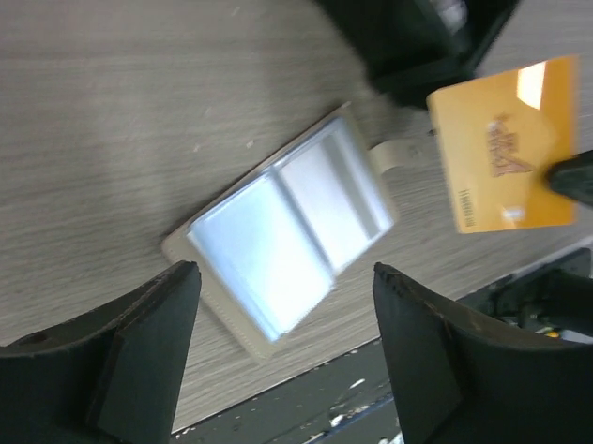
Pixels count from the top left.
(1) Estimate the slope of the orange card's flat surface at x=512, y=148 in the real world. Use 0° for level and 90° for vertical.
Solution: 59 degrees
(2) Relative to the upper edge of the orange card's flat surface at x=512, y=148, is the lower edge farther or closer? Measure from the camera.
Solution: farther
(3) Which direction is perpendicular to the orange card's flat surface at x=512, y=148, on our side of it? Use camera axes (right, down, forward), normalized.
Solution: (-0.37, 0.58, -0.72)
